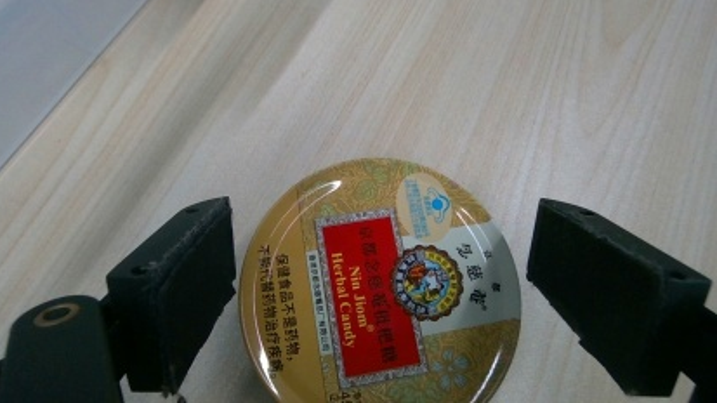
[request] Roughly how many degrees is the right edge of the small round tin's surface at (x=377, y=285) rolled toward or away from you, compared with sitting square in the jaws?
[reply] away by 3 deg
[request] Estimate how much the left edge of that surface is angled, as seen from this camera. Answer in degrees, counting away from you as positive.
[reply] -7
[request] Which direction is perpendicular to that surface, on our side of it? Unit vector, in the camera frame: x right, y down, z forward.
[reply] (0.07, -0.28, -0.96)
